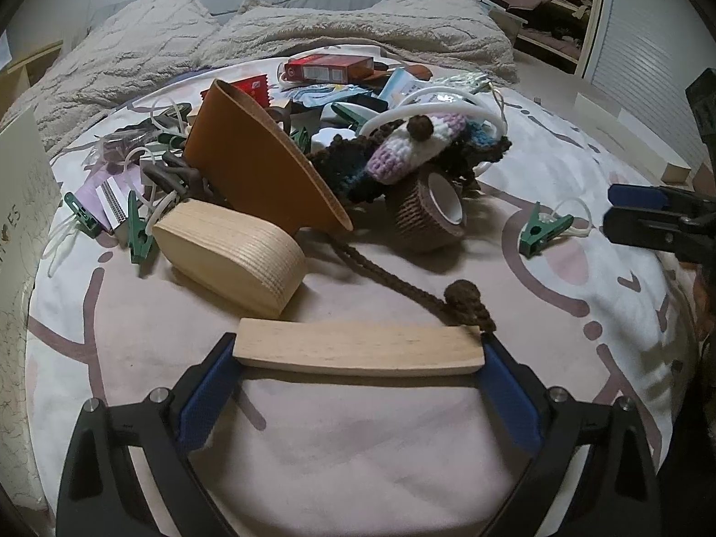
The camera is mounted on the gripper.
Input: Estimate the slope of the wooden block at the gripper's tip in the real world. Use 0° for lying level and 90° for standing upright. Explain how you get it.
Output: Ends: right (484, 352); left (235, 336)
Axis, left to right (right, down, forward): [1.00, 0.05, -0.04]
Up: [0.03, -0.59, -0.81]
Result: 2°
